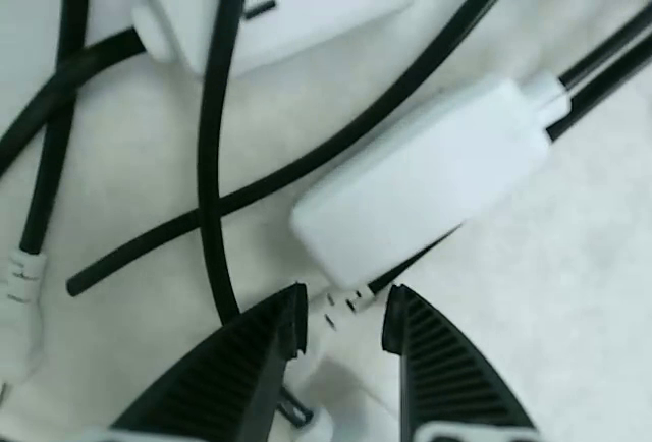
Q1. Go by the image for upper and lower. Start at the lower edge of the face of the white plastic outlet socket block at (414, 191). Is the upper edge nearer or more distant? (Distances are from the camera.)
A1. nearer

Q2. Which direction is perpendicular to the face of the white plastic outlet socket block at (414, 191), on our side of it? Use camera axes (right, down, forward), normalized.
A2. x=-0.10, y=0.36, z=-0.93

